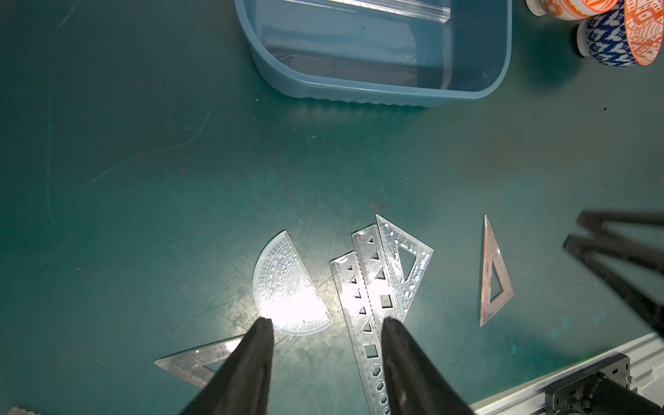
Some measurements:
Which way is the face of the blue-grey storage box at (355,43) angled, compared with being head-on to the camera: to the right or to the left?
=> Right.
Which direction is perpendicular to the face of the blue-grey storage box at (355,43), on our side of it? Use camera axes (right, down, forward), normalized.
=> [0.30, 0.08, -0.95]
